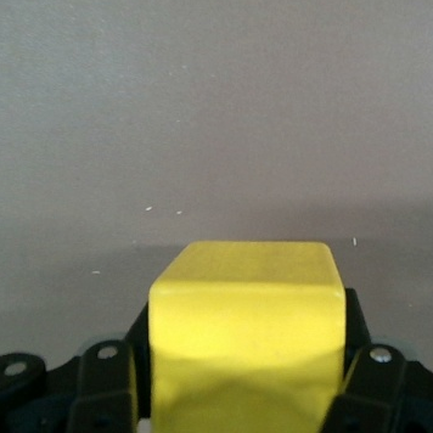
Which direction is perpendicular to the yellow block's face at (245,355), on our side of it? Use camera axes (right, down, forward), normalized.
(-0.14, 0.16, -0.98)
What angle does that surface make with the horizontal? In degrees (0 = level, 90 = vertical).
3 deg.
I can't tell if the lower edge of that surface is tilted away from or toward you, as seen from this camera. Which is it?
Away.
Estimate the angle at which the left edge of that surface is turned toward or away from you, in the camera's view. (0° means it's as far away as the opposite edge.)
5 deg away.
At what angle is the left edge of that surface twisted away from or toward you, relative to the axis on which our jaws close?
0 deg.
